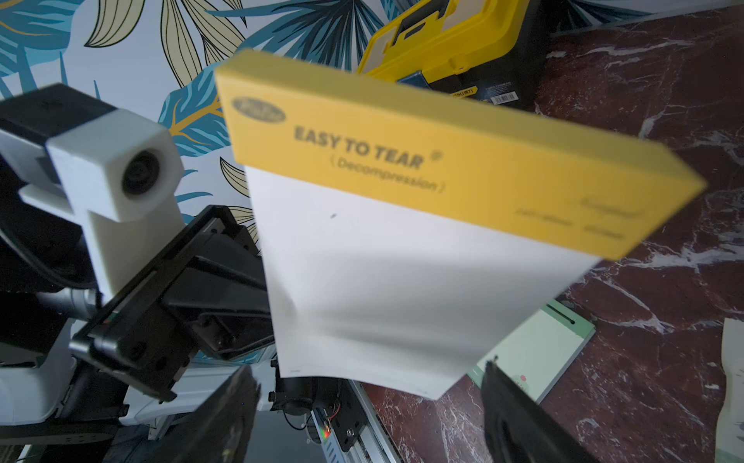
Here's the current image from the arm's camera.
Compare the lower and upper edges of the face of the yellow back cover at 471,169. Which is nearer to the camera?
the upper edge
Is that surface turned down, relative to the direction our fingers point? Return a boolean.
true
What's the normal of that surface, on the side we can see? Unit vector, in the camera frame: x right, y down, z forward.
[-0.18, 0.71, -0.68]
